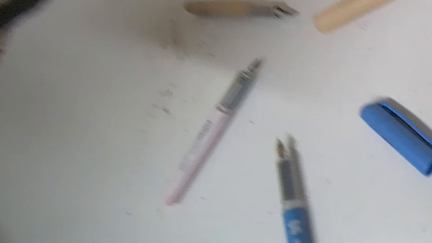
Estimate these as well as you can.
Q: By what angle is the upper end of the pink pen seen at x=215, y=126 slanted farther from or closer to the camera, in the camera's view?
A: Closer by 22 deg.
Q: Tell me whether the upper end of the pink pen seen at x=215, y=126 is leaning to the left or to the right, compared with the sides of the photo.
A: Right.
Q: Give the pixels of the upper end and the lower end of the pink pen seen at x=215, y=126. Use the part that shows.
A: x=258, y=57 and x=166, y=204
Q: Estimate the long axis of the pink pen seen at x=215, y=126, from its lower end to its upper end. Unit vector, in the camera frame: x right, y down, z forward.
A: x=0.45, y=-0.82, z=-0.35
